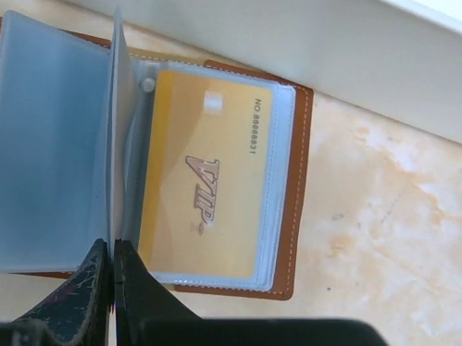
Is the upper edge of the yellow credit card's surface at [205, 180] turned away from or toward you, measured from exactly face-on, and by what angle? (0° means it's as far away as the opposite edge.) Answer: 0°.
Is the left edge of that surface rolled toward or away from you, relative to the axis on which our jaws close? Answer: Toward.
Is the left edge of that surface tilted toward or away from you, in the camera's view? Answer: Toward.
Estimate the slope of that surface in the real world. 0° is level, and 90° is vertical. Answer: 4°.
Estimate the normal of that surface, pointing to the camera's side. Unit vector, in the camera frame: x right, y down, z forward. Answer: (0.48, -0.02, -0.88)
